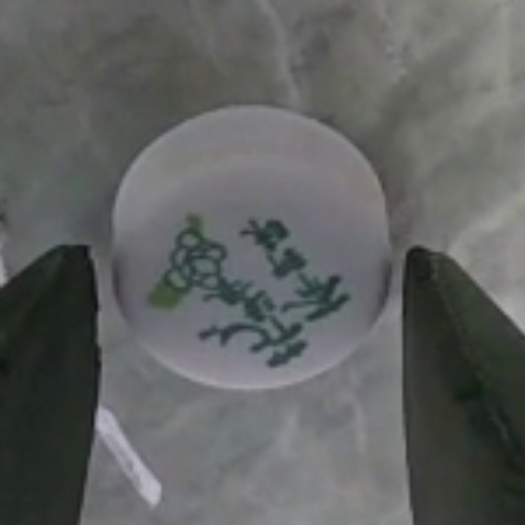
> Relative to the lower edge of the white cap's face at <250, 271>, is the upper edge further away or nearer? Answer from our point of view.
nearer
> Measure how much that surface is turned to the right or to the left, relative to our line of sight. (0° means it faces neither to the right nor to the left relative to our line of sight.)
2° to the right
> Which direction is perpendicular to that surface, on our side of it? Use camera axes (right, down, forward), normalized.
[0.04, 0.46, -0.89]
